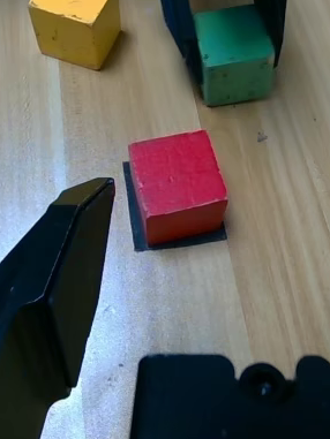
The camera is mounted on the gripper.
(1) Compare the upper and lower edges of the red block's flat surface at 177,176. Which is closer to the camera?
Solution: Lower
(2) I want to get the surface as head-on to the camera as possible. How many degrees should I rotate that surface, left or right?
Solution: Turn it 1° left
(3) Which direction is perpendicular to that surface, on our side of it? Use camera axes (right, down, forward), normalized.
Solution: (0.00, -0.37, -0.93)
